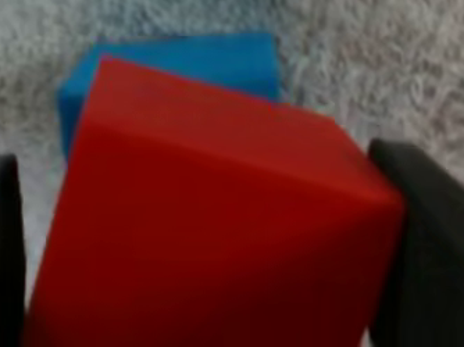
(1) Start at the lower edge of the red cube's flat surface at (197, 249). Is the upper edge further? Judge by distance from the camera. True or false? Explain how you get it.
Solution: Normal (right, down, forward): (0.12, 0.31, -0.94)
Result: false
